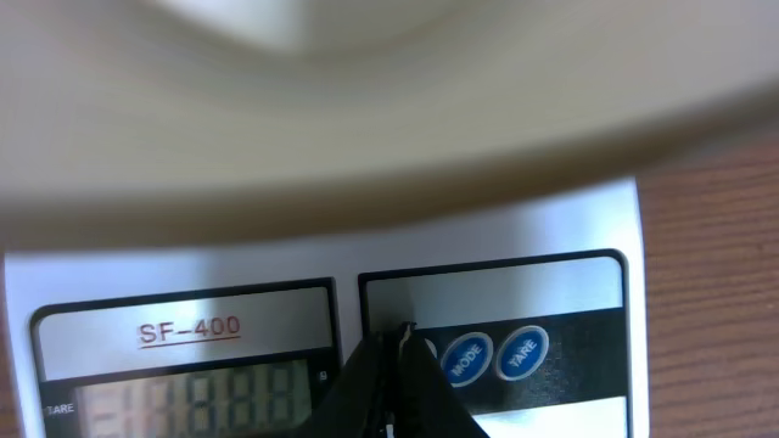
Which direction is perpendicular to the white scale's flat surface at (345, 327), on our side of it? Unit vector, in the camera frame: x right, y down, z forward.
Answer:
(0.08, 0.04, -1.00)
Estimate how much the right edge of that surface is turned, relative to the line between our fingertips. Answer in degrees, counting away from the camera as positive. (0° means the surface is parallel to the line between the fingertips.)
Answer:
5
